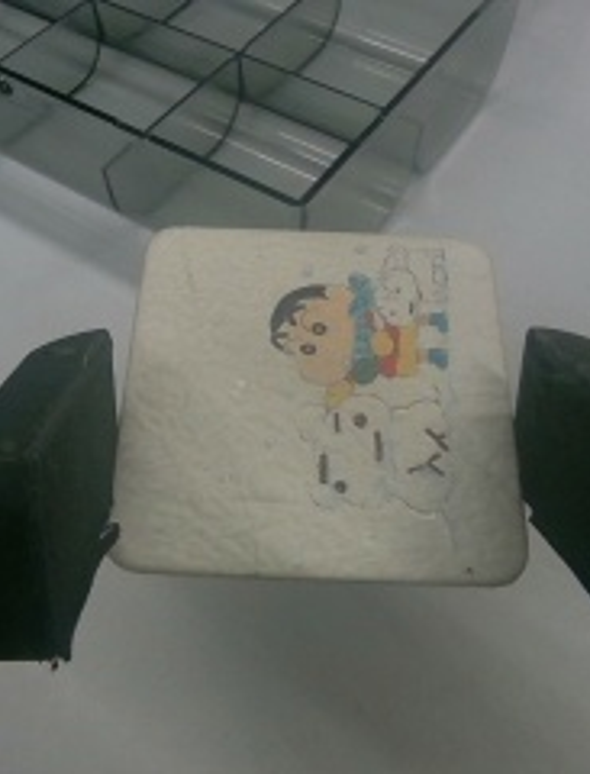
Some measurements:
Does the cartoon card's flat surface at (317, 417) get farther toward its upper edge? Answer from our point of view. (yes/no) yes
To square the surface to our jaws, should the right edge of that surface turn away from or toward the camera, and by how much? turn it away from the camera by 1 degree
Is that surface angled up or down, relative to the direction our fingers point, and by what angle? up by 41 degrees
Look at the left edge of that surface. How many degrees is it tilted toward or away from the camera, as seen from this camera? toward the camera by 3 degrees
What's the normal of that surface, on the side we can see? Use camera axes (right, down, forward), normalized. (0.02, -0.39, -0.92)
